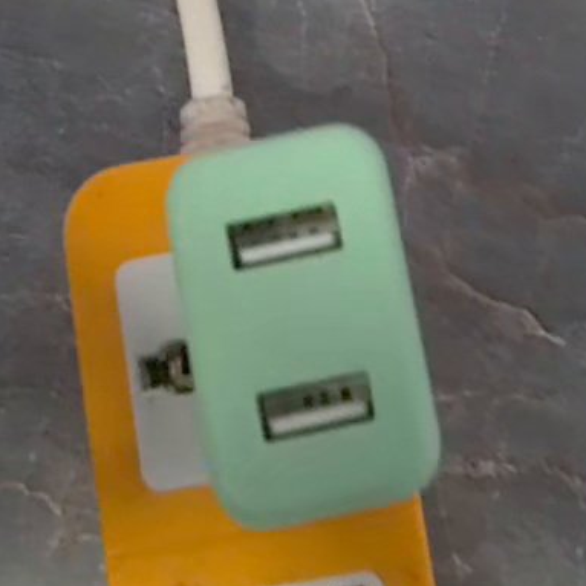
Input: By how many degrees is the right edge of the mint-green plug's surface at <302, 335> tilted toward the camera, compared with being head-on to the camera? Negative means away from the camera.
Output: 2
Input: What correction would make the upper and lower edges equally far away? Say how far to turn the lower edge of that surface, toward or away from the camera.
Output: turn it 4 degrees away from the camera
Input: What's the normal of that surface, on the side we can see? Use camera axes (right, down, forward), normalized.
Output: (-0.04, -0.10, -0.99)
